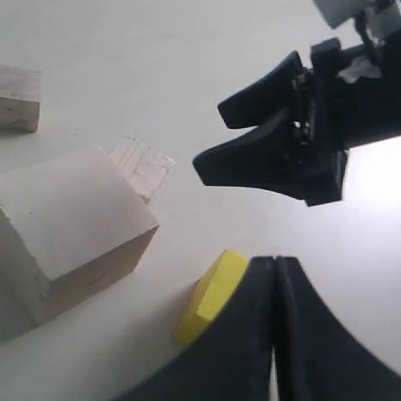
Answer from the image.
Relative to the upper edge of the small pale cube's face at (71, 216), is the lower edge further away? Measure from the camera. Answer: No
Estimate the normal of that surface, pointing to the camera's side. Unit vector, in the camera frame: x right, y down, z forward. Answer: (0.32, -0.54, -0.77)
